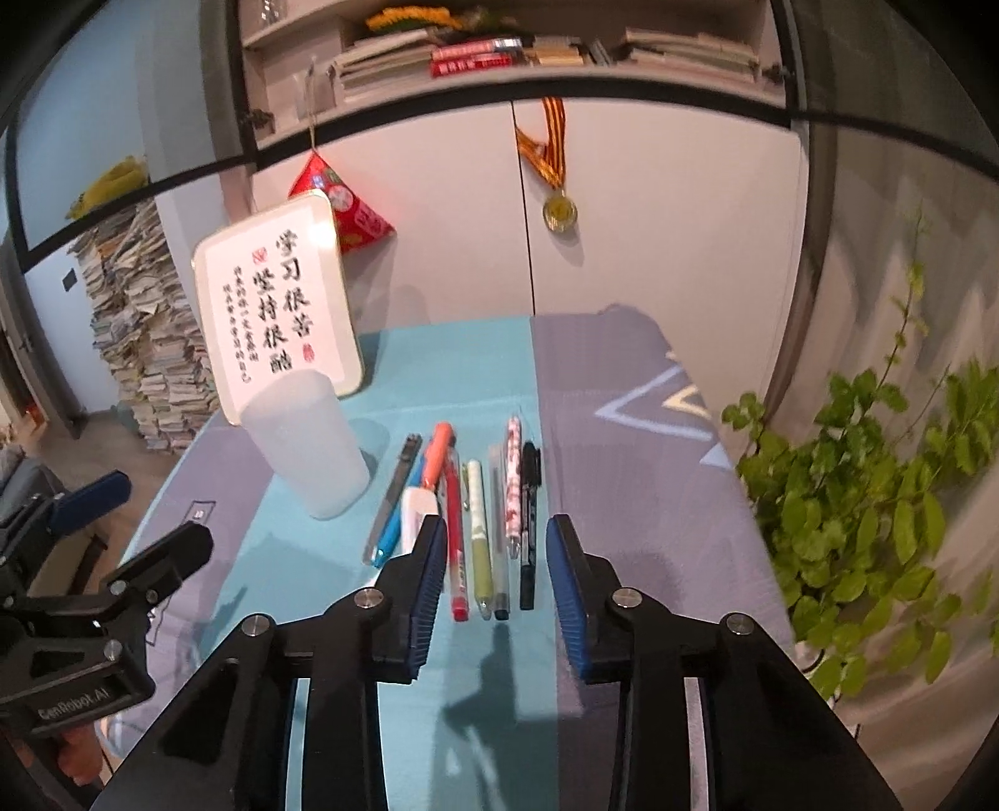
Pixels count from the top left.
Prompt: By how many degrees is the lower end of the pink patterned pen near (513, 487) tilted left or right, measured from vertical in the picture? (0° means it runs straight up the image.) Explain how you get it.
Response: Ends: lower (512, 559); upper (513, 415)
Result: 0 degrees

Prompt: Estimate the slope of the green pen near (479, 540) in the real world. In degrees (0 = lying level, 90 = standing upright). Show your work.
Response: Ends: upper (474, 459); lower (486, 619)
Axis, lower to upper (right, down, forward): x=-0.09, y=-0.60, z=0.79
Up: x=-0.11, y=-0.78, z=-0.61
Result: 0 degrees

